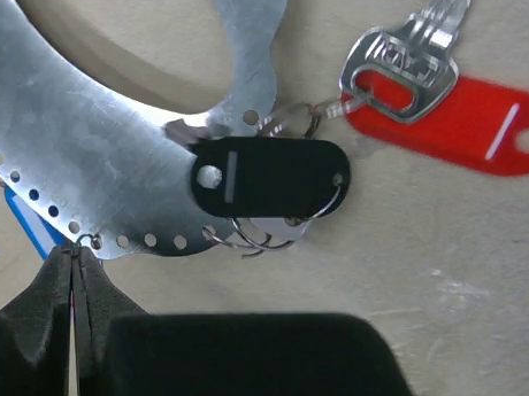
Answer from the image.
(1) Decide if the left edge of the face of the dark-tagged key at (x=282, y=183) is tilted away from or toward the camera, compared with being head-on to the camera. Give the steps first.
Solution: Normal (right, down, forward): x=0.12, y=0.26, z=-0.96
Result: Toward
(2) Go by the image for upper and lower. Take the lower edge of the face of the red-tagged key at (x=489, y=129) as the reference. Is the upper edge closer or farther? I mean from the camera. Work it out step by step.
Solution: Normal (right, down, forward): x=-0.15, y=0.33, z=-0.93
Result: Closer
